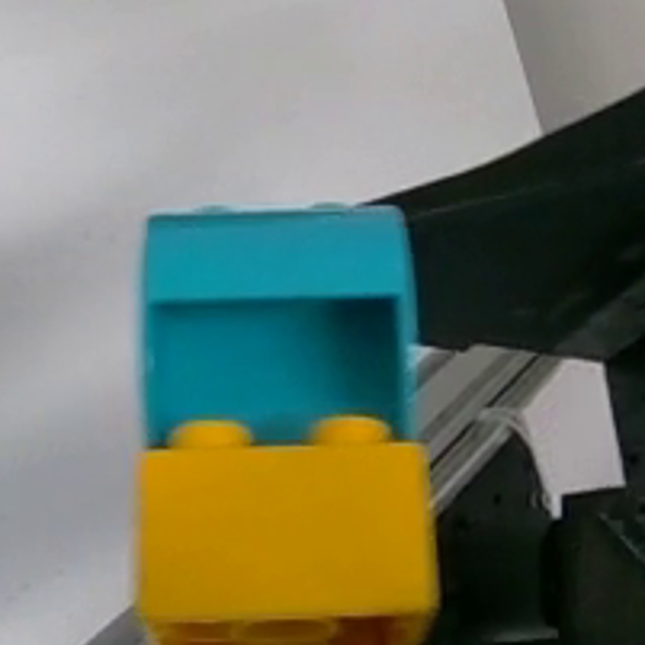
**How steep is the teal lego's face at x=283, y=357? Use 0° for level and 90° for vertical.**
49°

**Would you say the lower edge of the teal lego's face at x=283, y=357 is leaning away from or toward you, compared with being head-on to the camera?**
toward

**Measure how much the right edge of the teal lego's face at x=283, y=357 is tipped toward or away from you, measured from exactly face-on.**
2° away

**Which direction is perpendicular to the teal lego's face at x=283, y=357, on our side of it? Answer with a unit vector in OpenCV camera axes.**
x=0.06, y=-0.23, z=-0.97

